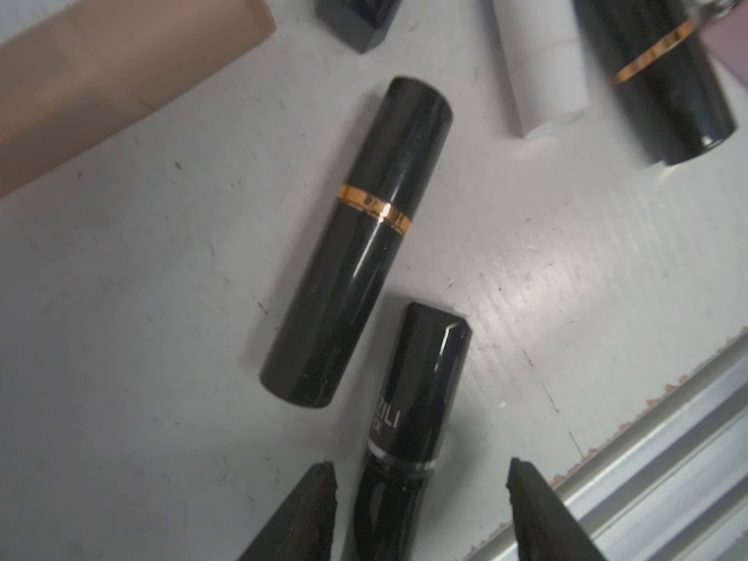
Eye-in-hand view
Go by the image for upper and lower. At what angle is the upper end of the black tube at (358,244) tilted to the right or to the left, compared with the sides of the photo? right by 23 degrees
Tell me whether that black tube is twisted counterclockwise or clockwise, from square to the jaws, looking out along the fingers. CW
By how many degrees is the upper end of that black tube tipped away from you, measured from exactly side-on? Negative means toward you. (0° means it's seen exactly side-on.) -1
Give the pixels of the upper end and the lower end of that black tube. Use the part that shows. (425,84) and (292,403)
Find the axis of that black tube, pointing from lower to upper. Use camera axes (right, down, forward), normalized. [0.41, -0.91, -0.08]
